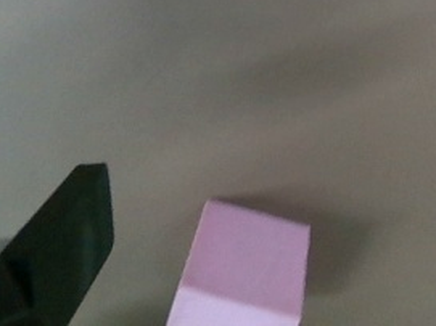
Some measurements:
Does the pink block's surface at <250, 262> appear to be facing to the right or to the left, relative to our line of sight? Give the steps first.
Normal (right, down, forward): (0.15, -0.71, -0.69)
Result: to the right
